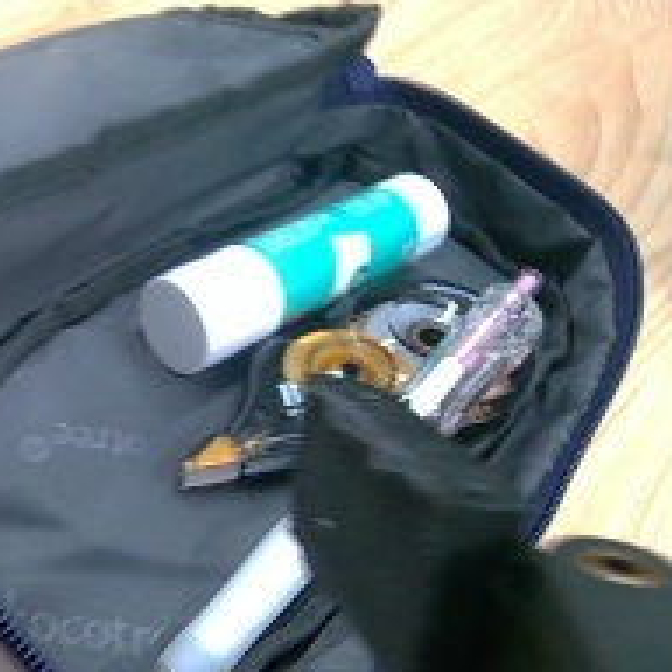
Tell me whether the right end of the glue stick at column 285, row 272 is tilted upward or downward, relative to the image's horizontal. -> up
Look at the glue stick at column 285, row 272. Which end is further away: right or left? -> right
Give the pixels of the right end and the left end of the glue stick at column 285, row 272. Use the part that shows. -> column 442, row 193 and column 147, row 341
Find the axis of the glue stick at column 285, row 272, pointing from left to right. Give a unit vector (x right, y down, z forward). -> x=0.62, y=-0.37, z=0.70
